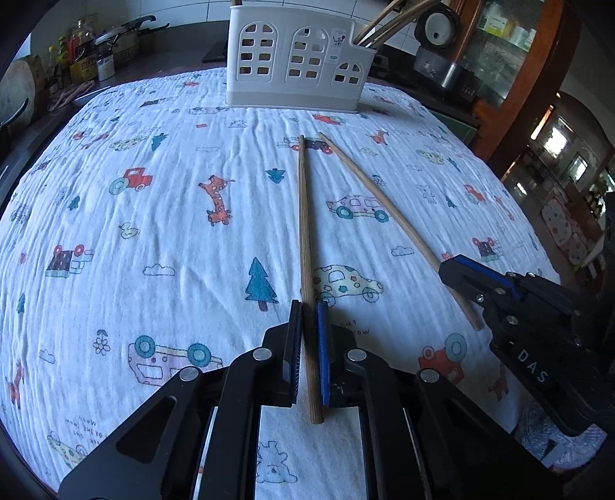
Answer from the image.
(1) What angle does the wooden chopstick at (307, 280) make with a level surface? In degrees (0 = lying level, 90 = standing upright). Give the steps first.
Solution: Ends: lower (315, 424); upper (300, 135)
Axis, upper to lower (right, down, forward): x=0.04, y=0.84, z=-0.54
Up: x=0.18, y=-0.55, z=-0.81
Result: 1 deg
